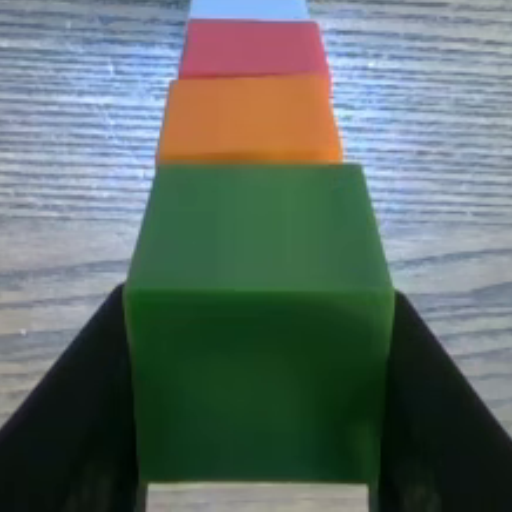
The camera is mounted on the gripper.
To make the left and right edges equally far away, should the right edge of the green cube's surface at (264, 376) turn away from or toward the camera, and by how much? 0 degrees.
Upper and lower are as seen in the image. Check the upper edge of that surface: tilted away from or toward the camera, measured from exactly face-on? Toward the camera.
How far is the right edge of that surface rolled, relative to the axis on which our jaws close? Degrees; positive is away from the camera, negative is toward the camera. 0
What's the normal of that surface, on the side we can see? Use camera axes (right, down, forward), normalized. [0.00, 0.46, -0.89]
